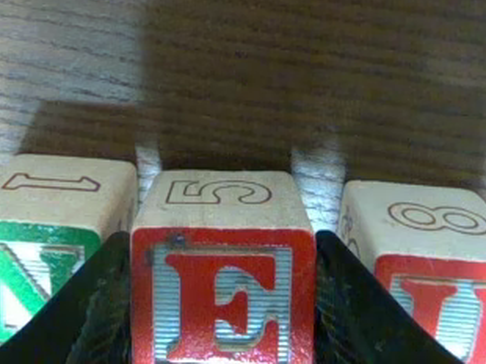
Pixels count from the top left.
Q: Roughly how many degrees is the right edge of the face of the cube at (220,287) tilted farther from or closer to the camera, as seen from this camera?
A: 0 degrees.
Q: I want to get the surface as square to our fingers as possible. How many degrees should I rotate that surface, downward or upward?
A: Turn it downward by 24 degrees.
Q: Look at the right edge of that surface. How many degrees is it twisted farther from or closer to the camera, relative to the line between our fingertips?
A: Closer to the camera by 1 degree.
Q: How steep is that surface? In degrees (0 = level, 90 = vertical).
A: 11 degrees.
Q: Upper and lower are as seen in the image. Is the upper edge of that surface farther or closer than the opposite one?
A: Closer.
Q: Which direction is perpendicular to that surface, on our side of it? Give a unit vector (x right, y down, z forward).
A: [0.04, 0.23, -0.97]
